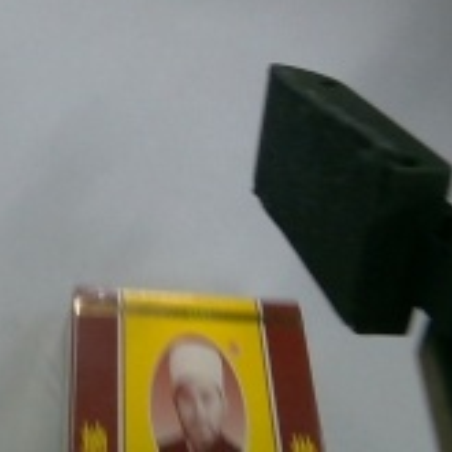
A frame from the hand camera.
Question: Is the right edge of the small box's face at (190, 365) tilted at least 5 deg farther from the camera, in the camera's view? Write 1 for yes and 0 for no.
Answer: 1

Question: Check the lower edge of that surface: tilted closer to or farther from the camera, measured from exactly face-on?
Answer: Closer.

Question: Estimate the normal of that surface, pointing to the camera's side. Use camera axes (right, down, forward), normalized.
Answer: x=0.31, y=-0.43, z=-0.84

